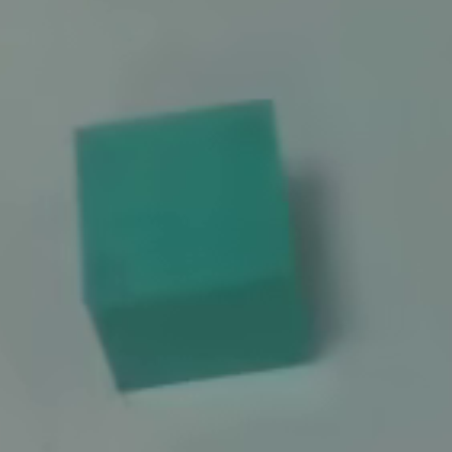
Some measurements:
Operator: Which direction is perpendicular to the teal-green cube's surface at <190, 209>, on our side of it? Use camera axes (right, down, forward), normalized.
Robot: x=-0.11, y=-0.42, z=-0.90
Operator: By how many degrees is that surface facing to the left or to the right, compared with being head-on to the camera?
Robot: left by 8°
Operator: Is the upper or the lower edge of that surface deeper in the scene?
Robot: upper
